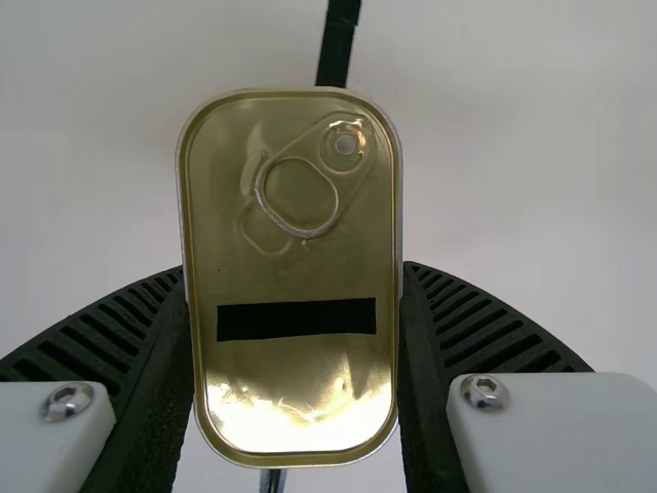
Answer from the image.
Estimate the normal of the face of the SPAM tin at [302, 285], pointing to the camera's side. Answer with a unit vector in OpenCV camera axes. (0.06, 0.07, -1.00)
